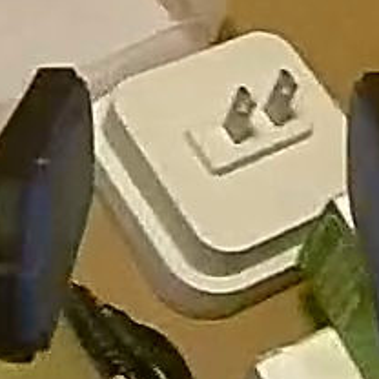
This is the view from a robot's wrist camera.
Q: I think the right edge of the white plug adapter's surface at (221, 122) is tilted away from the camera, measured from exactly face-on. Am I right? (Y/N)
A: Y
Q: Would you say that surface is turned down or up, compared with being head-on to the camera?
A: Up.
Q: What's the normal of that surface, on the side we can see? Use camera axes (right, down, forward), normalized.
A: [0.25, -0.45, -0.86]
